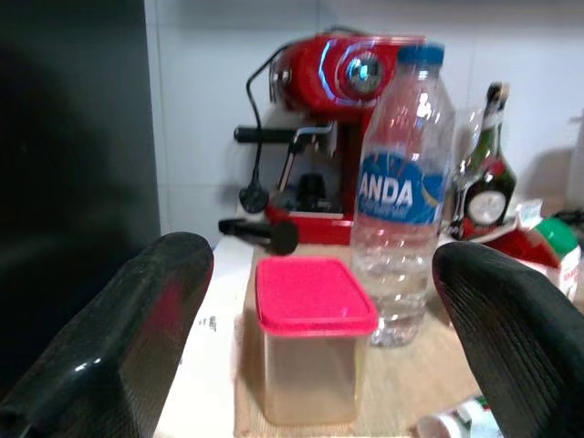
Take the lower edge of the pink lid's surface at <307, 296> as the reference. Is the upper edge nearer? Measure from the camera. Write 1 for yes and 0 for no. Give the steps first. Normal (right, down, forward): [0.02, -0.95, -0.33]
Result: 0
